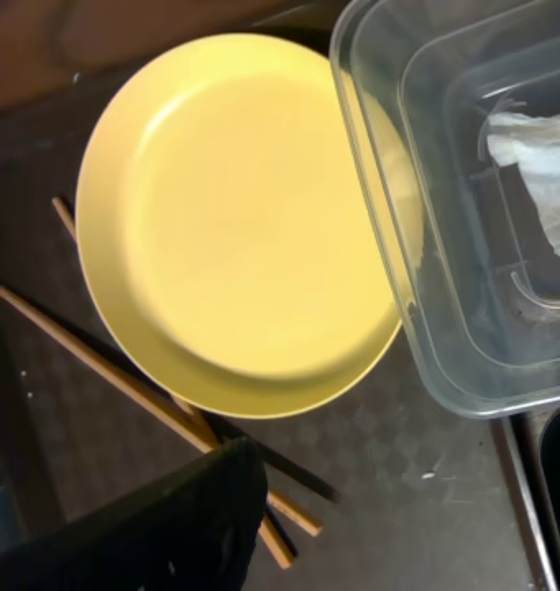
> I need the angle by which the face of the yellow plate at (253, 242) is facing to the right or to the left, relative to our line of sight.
left by 35 degrees
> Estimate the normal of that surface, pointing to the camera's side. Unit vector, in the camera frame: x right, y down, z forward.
(-0.54, 0.11, -0.83)
